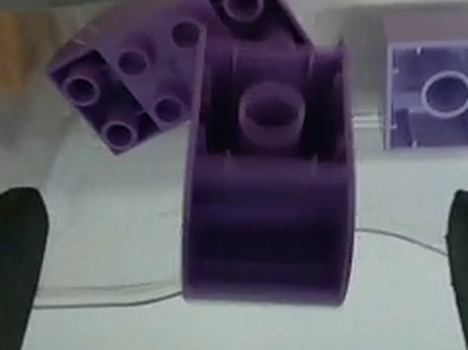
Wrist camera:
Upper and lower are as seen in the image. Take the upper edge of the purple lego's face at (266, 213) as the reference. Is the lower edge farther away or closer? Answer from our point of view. Farther away.
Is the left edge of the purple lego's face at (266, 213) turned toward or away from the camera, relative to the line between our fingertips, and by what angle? Away from the camera by 6 degrees.
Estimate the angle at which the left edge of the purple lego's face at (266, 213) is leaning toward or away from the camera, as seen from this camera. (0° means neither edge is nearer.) Away from the camera by 7 degrees.
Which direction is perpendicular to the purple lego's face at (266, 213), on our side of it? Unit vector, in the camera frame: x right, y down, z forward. x=-0.16, y=0.10, z=-0.98
